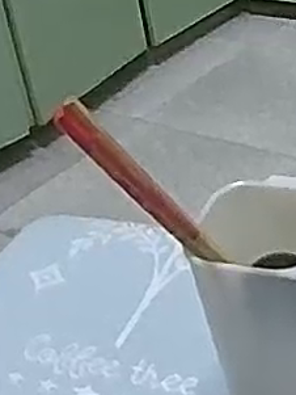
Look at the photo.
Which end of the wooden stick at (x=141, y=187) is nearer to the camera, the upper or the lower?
upper
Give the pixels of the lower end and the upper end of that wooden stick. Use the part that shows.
(x=223, y=268) and (x=61, y=105)
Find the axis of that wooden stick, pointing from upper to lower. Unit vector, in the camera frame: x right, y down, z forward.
x=0.62, y=0.62, z=0.48
